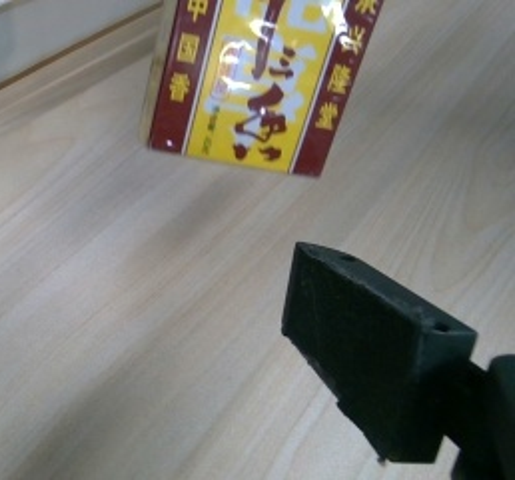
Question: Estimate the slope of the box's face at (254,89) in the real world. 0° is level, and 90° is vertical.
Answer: 47°.

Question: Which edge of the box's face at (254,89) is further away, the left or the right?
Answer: Right.

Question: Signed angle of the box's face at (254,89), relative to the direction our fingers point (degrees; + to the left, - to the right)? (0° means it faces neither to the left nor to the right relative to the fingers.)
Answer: 1

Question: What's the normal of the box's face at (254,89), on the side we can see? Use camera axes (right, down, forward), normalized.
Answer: x=0.32, y=0.29, z=-0.90

